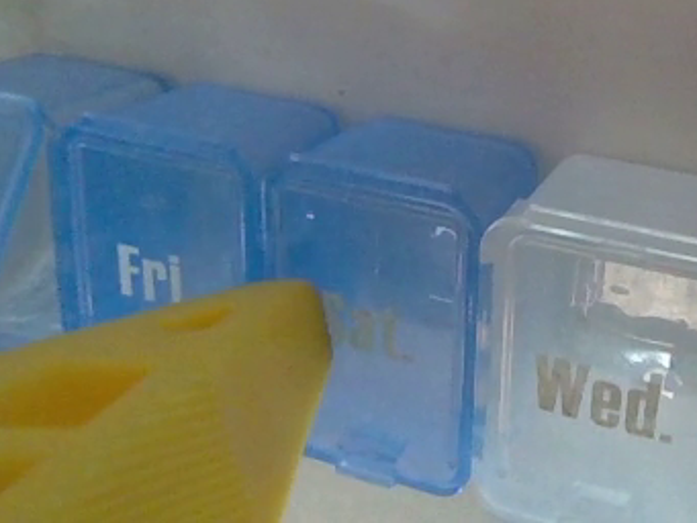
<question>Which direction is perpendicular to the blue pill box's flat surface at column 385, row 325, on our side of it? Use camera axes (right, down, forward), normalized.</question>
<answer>(-0.53, 0.42, -0.74)</answer>
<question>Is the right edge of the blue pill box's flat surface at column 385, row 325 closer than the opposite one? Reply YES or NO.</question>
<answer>YES</answer>
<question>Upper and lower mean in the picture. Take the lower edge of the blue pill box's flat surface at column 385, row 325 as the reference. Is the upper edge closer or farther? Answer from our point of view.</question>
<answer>Closer.</answer>
